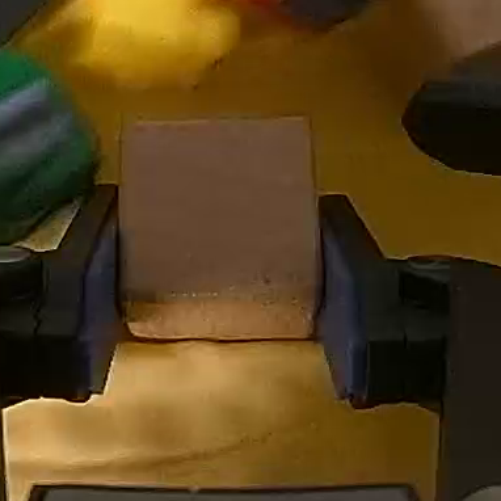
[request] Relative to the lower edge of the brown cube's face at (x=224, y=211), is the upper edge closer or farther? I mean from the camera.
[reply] Farther
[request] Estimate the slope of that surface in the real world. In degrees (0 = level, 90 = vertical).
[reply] 14°
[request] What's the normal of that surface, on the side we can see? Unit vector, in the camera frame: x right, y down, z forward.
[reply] [0.01, -0.39, -0.92]
